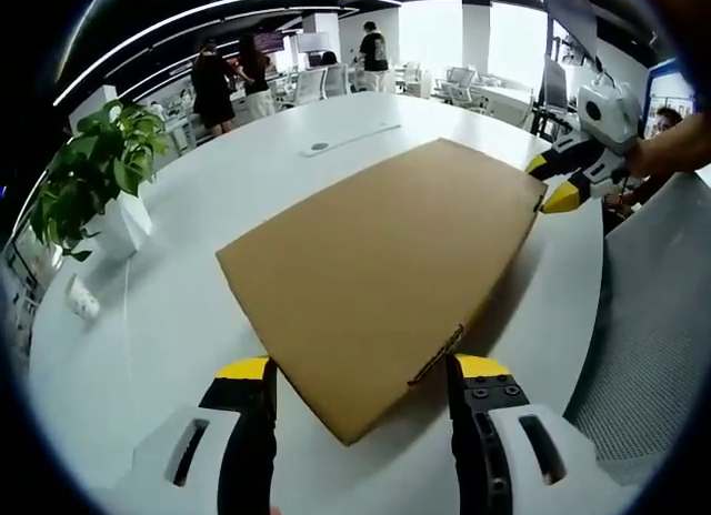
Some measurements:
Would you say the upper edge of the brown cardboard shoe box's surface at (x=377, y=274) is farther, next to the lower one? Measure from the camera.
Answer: Yes.
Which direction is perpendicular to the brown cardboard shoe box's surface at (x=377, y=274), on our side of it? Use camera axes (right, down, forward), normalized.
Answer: (-0.07, -0.65, -0.76)
